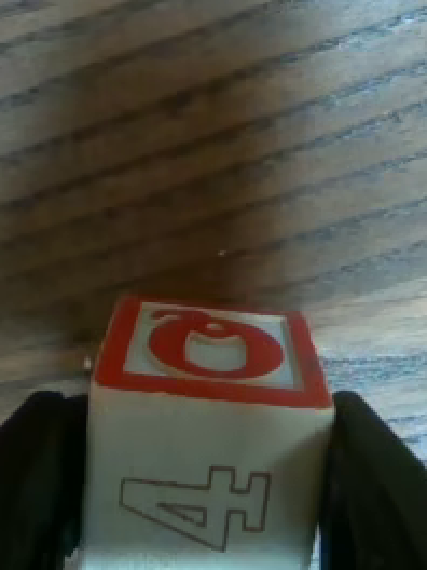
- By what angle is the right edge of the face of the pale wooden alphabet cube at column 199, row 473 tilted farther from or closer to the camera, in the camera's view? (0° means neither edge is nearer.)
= 2 degrees farther.
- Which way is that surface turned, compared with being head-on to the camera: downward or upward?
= Down.
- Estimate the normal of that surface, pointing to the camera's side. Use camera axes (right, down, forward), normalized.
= [0.05, 0.23, -0.97]
